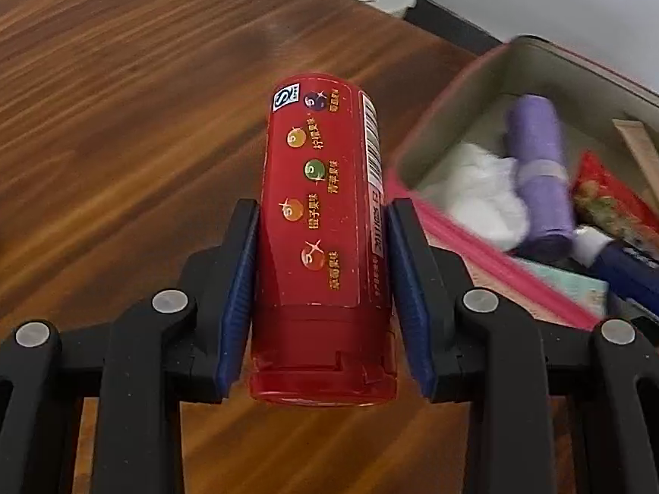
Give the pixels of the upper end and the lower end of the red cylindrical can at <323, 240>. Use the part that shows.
<324, 73> and <321, 405>
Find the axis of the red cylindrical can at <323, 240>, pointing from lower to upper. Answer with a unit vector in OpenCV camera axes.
(0.00, -0.94, 0.34)
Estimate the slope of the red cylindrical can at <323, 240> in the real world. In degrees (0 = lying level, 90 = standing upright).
10°
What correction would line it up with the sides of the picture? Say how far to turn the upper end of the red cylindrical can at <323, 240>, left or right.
turn it 1° left
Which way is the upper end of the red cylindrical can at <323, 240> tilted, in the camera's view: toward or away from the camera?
away
